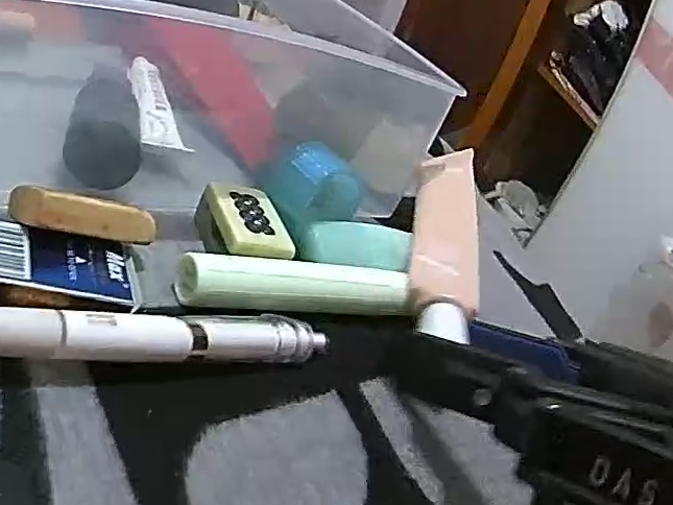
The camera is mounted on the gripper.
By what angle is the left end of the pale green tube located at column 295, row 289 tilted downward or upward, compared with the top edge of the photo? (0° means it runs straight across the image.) up by 4°
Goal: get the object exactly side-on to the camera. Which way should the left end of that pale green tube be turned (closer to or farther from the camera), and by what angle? turn it farther from the camera by 41°
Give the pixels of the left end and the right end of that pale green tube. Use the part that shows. column 175, row 280 and column 414, row 297
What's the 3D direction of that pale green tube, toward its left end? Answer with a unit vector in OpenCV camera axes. [-0.73, -0.08, -0.68]
